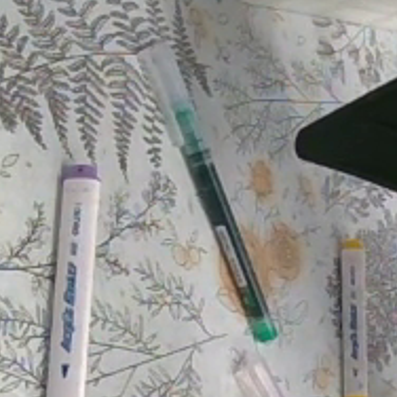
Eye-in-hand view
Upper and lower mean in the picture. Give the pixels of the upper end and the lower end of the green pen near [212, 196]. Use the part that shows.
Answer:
[151, 44] and [269, 340]
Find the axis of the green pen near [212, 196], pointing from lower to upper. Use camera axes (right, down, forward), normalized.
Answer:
x=-0.36, y=-0.93, z=0.00
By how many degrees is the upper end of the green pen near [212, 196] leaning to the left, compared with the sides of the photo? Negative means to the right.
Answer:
22
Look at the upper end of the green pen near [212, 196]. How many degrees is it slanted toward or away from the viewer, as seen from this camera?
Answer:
0 degrees.
